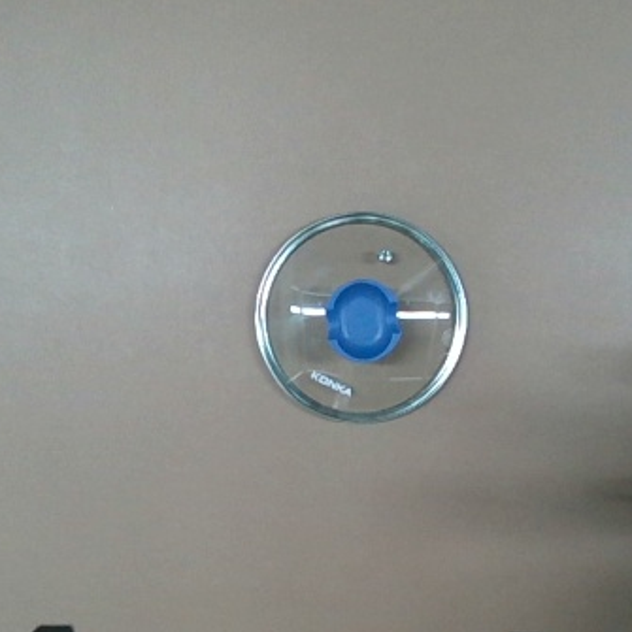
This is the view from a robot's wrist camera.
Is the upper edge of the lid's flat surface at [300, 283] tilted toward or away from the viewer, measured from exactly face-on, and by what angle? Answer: Away from the viewer by 2 degrees
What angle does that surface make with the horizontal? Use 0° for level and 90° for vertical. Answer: 0 degrees
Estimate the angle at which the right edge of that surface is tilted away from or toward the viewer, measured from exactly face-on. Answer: Toward the viewer by 2 degrees
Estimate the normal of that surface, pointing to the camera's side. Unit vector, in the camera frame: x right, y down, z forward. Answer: (-0.01, 0.01, -1.00)
